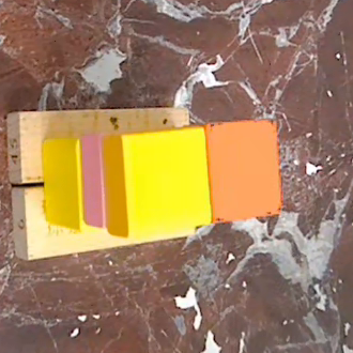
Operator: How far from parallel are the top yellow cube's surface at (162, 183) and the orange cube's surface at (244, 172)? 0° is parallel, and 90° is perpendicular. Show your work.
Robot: Normal (right, down, forward): x=0.55, y=0.02, z=-0.84
Other normal: x=0.55, y=0.01, z=-0.83
Result: 1°.
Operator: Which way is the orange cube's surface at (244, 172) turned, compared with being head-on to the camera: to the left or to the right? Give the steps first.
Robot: Normal (right, down, forward): x=0.55, y=0.01, z=-0.83
Result: Right.
